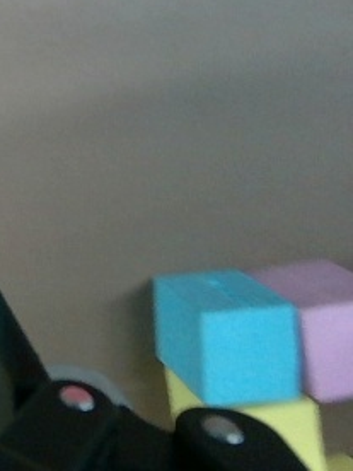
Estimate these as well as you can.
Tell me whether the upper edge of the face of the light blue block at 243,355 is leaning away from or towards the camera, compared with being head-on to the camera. Towards.
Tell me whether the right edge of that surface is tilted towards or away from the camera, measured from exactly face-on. Away.
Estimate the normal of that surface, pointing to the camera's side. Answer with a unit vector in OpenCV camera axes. (0.43, 0.28, -0.86)
